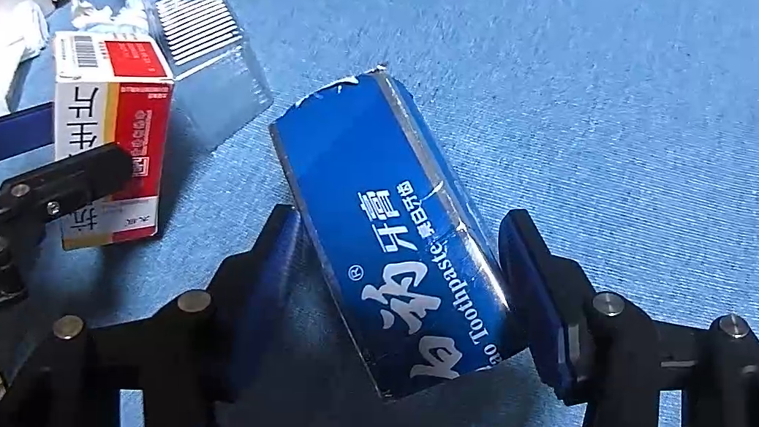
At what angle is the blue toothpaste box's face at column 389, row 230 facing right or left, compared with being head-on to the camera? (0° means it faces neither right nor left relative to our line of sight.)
11 degrees left

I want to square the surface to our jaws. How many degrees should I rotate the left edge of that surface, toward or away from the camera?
Turn it 10 degrees toward the camera

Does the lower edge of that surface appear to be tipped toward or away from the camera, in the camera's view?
Toward

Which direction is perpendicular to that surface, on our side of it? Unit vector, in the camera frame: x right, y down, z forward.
x=-0.21, y=-0.27, z=-0.94

